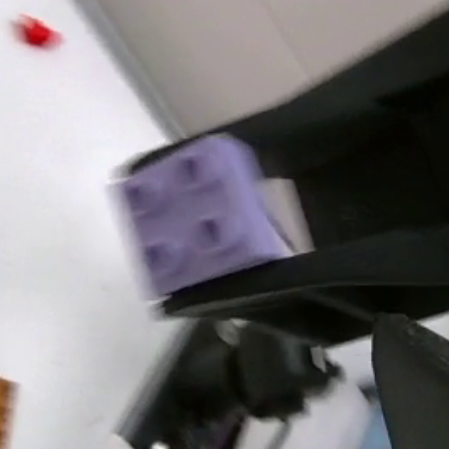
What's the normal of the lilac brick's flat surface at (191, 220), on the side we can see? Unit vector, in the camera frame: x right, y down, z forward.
[-0.27, -0.03, -0.96]
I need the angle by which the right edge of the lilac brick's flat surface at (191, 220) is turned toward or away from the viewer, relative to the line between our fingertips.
toward by 18°
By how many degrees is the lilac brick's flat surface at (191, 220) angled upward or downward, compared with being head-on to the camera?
up by 2°
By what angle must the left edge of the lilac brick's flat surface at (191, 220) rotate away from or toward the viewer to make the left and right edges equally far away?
turn it toward the viewer by 19°
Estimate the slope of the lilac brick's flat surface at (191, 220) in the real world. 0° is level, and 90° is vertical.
73°
